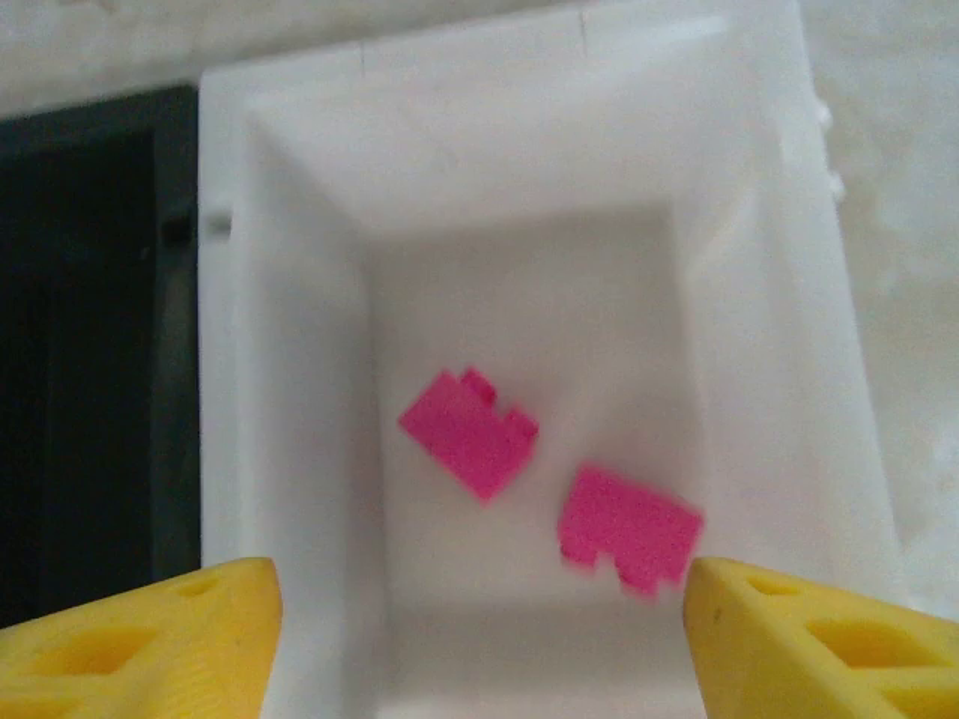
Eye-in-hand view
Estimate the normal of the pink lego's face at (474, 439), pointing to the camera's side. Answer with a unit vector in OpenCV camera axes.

(-0.17, -0.10, -0.98)

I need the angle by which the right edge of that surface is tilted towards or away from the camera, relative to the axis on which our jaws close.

10° towards

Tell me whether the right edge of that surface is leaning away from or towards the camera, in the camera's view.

towards

